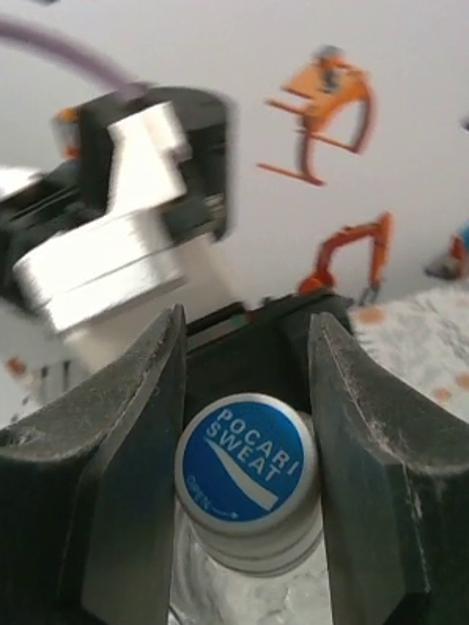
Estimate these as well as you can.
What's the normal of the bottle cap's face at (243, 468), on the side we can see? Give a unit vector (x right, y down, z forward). (-0.15, -0.55, -0.82)
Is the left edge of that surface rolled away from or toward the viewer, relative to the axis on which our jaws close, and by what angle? 7° away from the viewer
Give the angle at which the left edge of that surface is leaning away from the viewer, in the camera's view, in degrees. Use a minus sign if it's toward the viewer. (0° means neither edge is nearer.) 9
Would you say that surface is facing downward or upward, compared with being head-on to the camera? Upward
